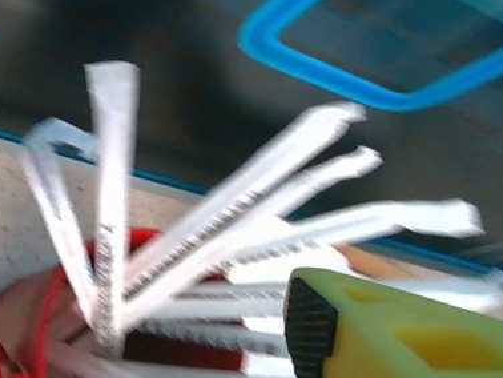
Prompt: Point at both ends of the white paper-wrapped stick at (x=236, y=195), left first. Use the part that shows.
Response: (x=121, y=286) and (x=356, y=100)

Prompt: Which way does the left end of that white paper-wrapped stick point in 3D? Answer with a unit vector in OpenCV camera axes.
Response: [-0.75, 0.61, 0.28]

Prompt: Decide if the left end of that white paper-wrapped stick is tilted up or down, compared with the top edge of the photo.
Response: Down.

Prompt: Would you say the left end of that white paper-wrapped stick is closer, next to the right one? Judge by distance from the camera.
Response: No.

